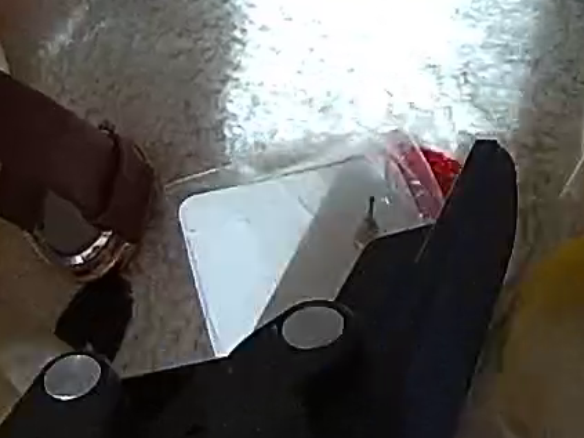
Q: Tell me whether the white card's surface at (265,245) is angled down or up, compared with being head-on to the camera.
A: up
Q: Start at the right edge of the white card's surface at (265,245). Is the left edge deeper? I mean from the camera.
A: yes
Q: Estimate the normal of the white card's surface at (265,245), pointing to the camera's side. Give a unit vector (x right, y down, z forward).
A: [-0.51, -0.49, -0.70]
